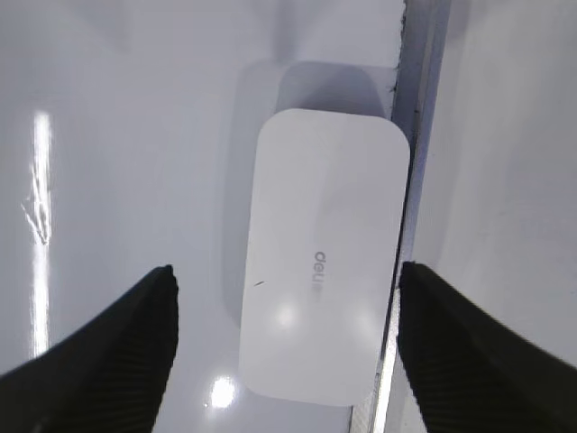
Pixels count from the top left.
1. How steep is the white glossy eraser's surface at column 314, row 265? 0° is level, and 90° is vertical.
1 degree
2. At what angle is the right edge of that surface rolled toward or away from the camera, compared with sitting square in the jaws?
Toward by 7 degrees
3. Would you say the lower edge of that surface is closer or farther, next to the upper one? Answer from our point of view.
Farther
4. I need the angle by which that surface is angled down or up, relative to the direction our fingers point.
Up by 12 degrees
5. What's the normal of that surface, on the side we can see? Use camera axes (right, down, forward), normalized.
[-0.09, 0.25, -0.96]
